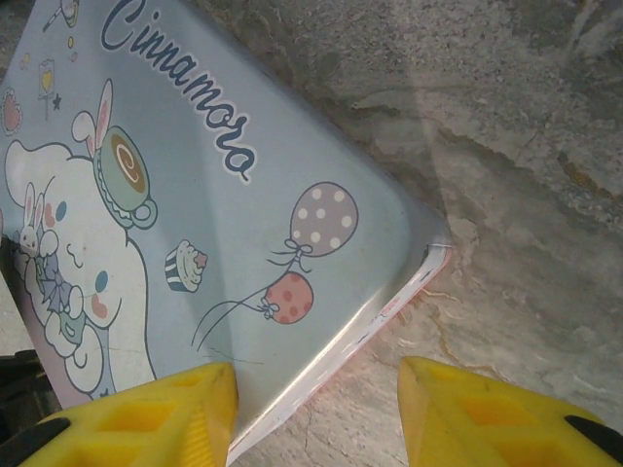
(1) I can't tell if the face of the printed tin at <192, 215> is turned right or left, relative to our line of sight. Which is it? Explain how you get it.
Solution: Normal (right, down, forward): [-0.47, -0.06, -0.88]
Result: left
